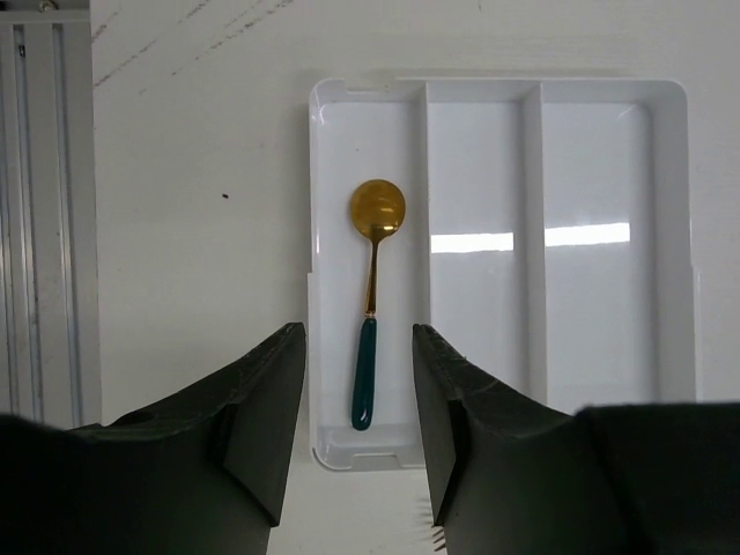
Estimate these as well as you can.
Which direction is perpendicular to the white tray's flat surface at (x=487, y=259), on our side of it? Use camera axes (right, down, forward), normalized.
[0.03, -0.02, -1.00]

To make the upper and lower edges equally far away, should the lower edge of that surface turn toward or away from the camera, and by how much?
turn it 3 degrees away from the camera

